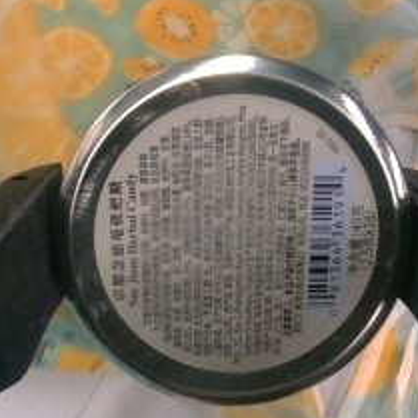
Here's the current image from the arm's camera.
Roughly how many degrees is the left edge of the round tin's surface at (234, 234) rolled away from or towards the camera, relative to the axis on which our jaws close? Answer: 0°
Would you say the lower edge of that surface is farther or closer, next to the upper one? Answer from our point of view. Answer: Farther
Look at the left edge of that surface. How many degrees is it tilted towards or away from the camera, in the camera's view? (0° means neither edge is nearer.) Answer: Towards by 5°
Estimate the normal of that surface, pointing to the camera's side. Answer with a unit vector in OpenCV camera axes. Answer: x=0.03, y=0.09, z=-1.00
